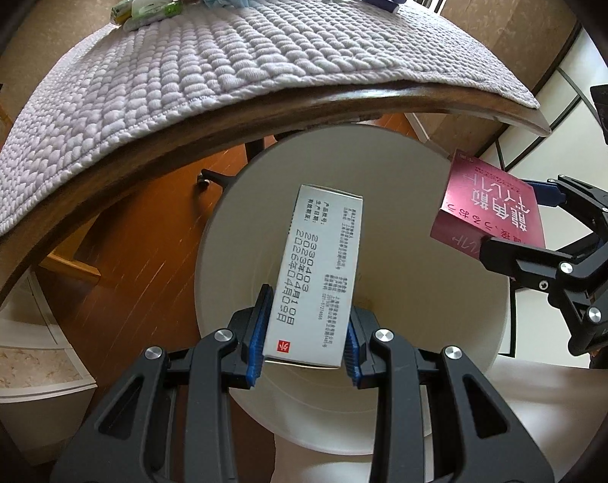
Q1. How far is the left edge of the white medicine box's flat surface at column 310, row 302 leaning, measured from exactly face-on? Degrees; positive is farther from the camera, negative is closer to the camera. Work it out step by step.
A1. Normal (right, down, forward): [0.02, -0.34, -0.94]
Result: -3

